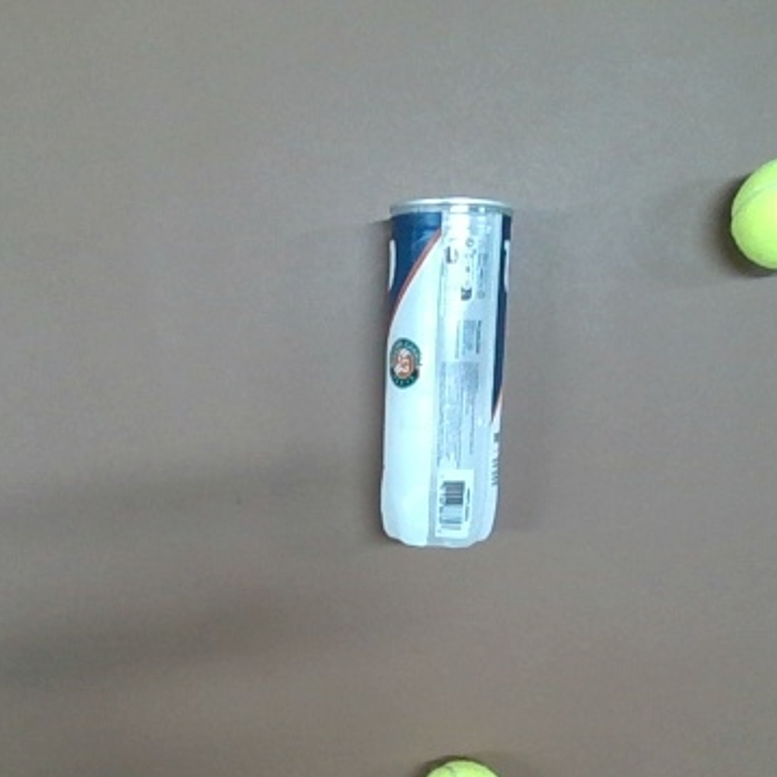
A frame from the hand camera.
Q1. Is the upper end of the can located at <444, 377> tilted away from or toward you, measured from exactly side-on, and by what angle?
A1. 3° toward me

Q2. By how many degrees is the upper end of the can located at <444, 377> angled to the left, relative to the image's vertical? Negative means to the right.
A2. -1

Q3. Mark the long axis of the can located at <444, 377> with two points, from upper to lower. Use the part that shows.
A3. <448, 198> and <440, 545>

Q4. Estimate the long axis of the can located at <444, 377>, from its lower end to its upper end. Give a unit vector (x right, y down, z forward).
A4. x=0.00, y=-1.00, z=-0.06

